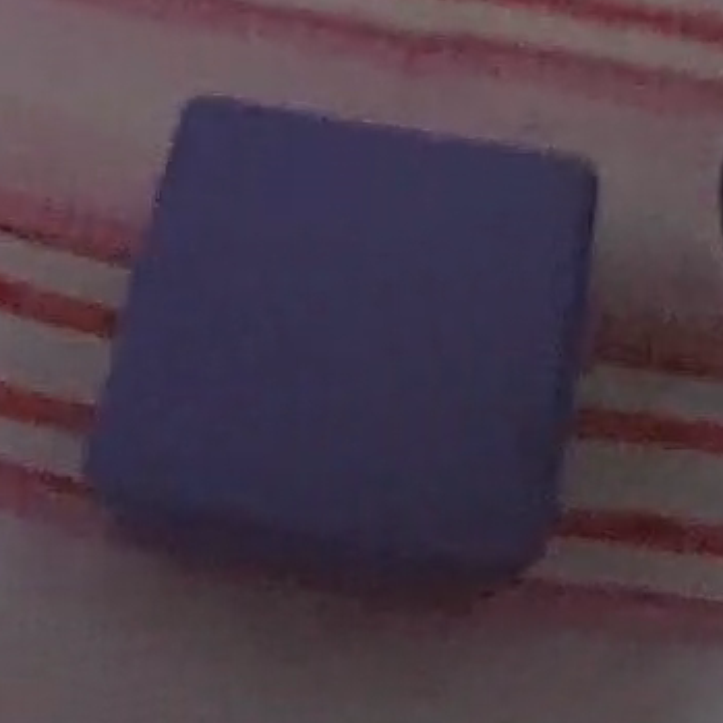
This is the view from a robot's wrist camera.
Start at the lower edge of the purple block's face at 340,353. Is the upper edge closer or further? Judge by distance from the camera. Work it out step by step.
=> Normal (right, down, forward): x=0.05, y=-0.21, z=-0.98
Result: Further
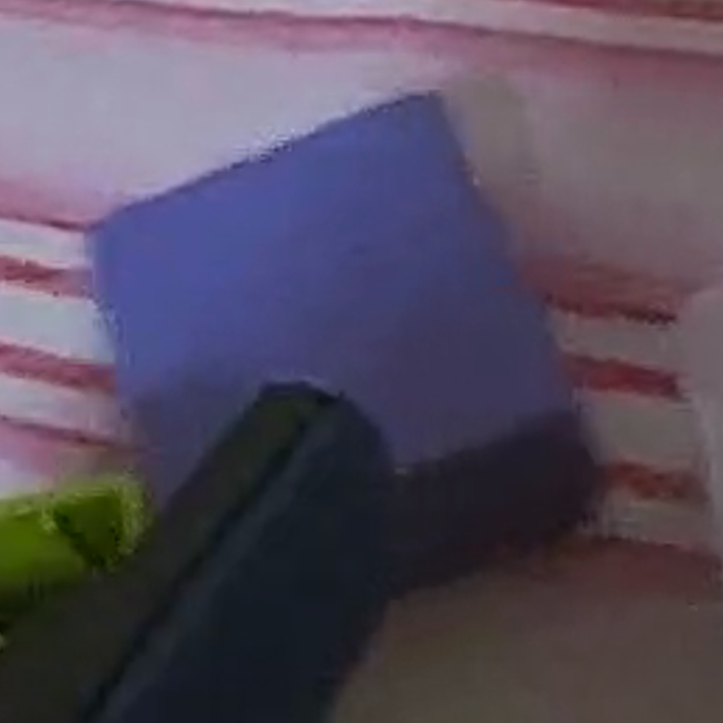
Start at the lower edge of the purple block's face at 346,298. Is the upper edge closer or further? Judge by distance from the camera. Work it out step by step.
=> Normal (right, down, forward): x=-0.26, y=-0.48, z=-0.84
Result: Further
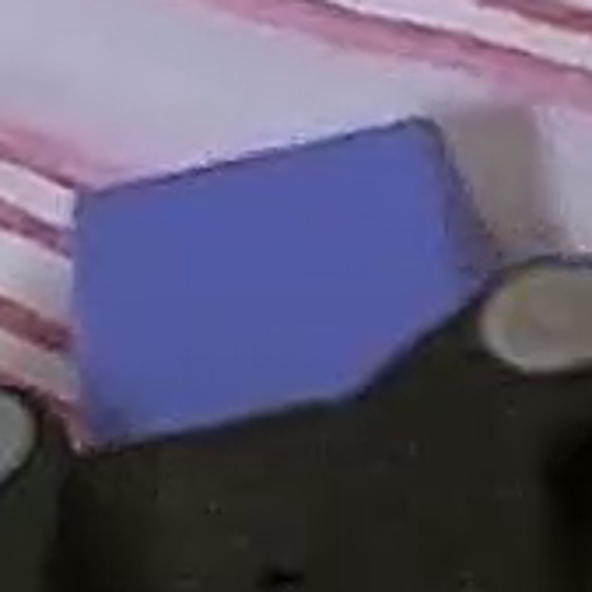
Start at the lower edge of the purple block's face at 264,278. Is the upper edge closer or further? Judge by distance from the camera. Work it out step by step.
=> Normal (right, down, forward): x=-0.32, y=-0.55, z=-0.77
Result: Further
